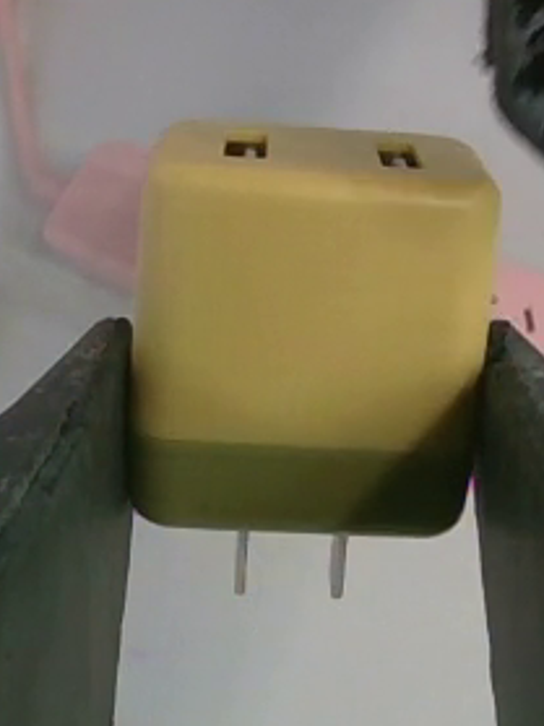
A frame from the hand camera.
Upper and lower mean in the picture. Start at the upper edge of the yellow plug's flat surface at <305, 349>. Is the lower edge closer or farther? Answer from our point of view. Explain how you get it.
Normal (right, down, forward): x=-0.05, y=0.37, z=-0.93
Result: Farther.
